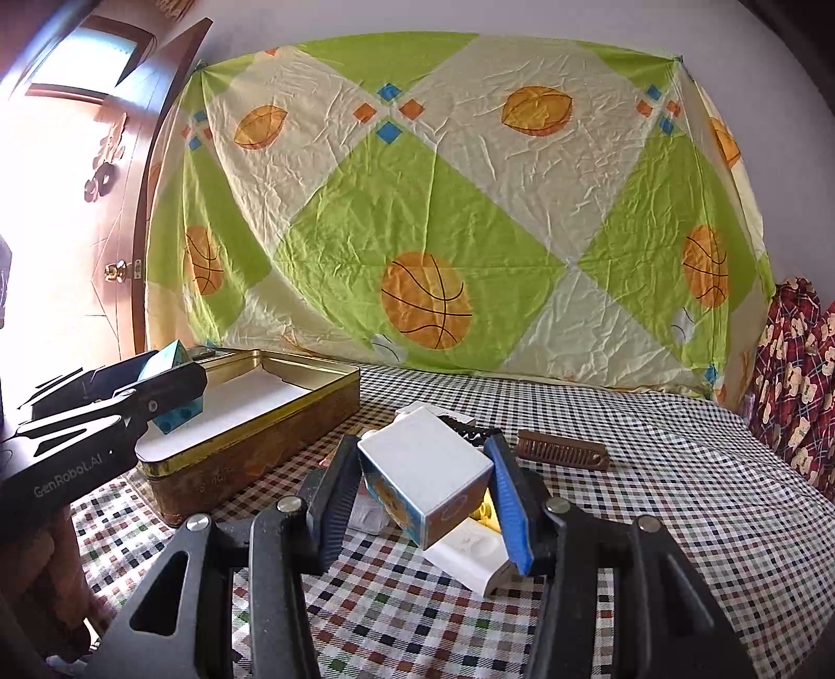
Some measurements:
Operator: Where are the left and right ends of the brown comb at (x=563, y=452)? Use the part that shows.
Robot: (x=515, y=442) and (x=610, y=460)
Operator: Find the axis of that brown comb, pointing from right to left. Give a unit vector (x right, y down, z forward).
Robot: x=-0.91, y=-0.14, z=0.38
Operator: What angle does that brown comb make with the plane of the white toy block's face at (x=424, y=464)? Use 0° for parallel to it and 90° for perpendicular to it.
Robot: 6°
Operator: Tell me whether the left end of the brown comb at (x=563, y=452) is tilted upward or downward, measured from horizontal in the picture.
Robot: up
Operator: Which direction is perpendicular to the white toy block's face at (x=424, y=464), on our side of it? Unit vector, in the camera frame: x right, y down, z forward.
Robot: x=0.01, y=-0.83, z=-0.56
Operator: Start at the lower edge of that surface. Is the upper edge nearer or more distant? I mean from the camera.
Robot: more distant
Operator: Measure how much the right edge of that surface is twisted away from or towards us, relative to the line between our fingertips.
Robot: away by 1°
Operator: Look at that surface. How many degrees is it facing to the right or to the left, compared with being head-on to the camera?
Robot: right by 2°
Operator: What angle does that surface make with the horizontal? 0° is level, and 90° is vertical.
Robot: 23°
